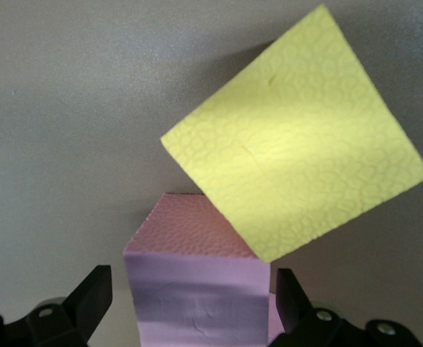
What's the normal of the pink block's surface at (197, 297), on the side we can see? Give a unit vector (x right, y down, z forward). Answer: x=-0.13, y=0.33, z=-0.93
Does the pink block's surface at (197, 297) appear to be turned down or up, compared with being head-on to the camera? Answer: Down.
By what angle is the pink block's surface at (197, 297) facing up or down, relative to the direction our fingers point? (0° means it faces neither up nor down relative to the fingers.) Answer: 15° down.
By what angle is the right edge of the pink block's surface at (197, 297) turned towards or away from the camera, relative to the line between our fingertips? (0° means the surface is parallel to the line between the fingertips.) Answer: 8° towards.
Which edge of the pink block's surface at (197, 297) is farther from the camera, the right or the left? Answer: Left.
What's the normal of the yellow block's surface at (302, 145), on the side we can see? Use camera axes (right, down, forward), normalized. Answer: x=-0.15, y=0.34, z=-0.93
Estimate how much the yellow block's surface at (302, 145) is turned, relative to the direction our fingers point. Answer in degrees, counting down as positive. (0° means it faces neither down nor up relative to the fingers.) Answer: 15
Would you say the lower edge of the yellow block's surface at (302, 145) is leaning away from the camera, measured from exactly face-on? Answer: Yes.
